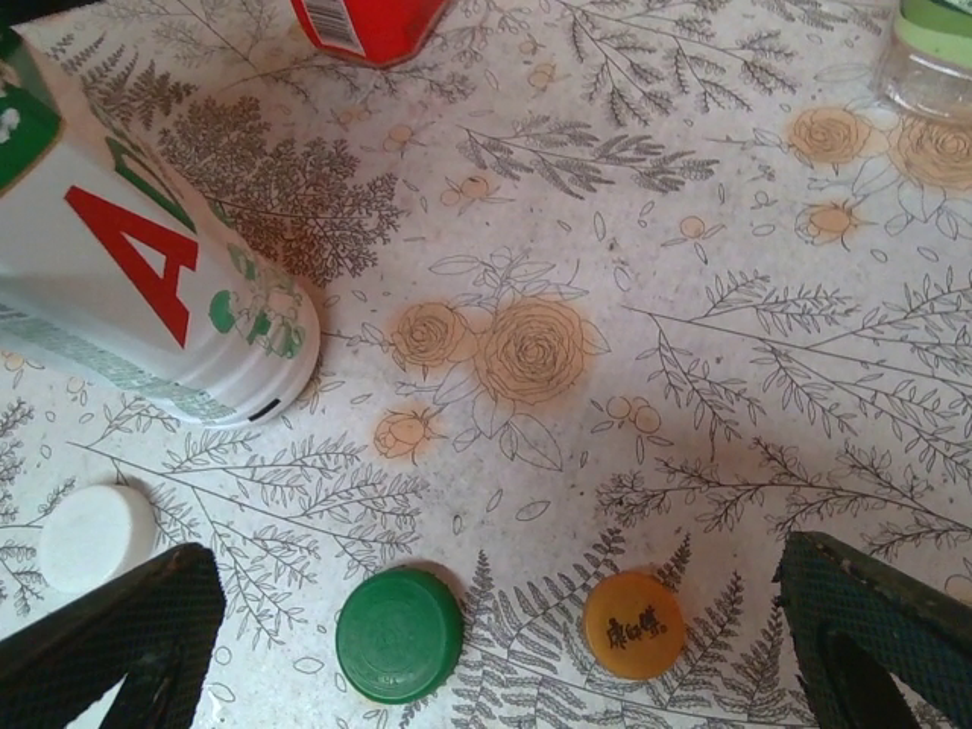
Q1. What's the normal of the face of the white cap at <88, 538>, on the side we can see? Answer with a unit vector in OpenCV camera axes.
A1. x=-0.14, y=-0.33, z=-0.93

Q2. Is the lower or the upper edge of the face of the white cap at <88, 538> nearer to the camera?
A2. lower

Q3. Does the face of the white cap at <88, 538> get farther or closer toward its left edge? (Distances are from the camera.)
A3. farther

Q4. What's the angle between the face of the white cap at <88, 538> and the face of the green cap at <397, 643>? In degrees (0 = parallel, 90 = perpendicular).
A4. 2°

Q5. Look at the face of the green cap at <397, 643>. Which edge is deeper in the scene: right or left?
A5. left

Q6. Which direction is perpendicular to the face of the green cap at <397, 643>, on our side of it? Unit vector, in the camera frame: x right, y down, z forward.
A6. x=-0.17, y=-0.33, z=-0.93

